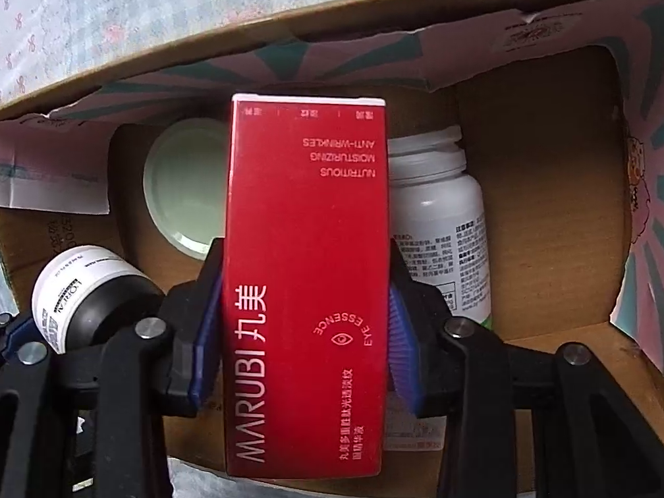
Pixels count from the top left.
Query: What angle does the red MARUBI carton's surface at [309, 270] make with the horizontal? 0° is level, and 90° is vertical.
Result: 30 deg
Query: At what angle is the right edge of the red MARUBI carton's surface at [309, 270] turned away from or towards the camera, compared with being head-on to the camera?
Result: away by 3 deg
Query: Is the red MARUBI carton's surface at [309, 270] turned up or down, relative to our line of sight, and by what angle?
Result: down by 4 deg
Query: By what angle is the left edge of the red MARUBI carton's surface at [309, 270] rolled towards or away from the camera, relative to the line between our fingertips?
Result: towards by 2 deg
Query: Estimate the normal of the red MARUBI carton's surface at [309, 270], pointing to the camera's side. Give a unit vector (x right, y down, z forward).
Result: [0.11, 0.02, -0.99]
